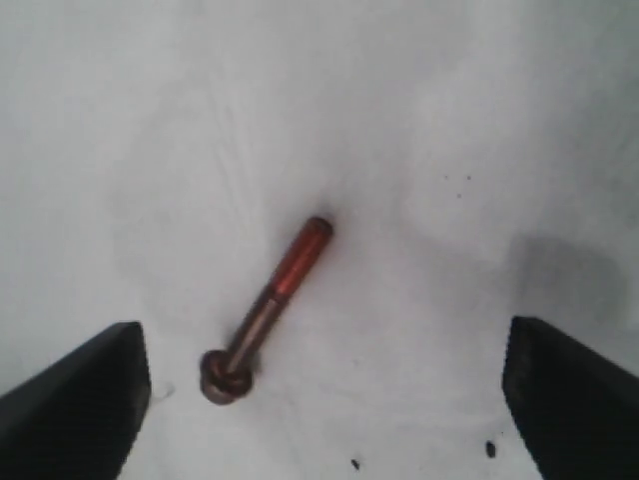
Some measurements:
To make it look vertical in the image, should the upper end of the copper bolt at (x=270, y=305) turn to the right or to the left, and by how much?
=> Turn it 32 degrees left
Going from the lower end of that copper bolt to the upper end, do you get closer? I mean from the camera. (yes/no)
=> Yes
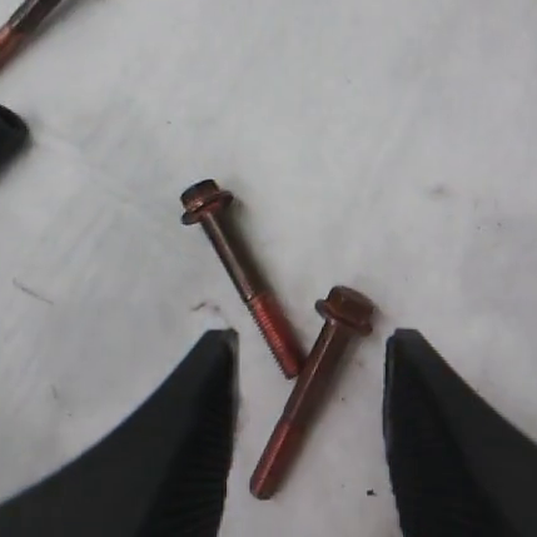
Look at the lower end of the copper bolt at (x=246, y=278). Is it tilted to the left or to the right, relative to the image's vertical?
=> Right
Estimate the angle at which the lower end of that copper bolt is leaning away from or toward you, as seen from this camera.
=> 6 degrees toward
